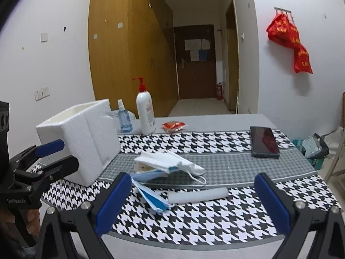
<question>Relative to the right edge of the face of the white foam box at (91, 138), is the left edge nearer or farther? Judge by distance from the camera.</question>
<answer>nearer</answer>
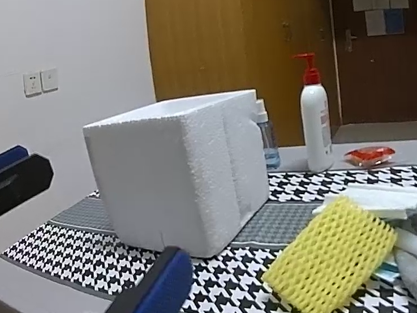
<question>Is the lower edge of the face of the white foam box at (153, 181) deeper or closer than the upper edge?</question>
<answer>deeper</answer>
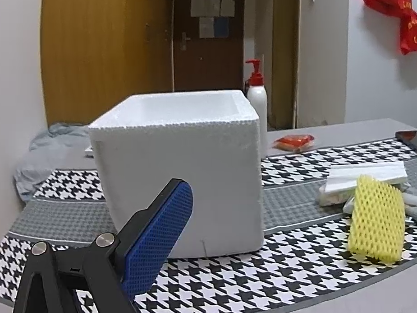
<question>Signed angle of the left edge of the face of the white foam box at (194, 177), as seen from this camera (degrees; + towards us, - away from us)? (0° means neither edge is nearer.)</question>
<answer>-3</answer>
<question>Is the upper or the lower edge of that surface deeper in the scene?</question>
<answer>the lower edge</answer>
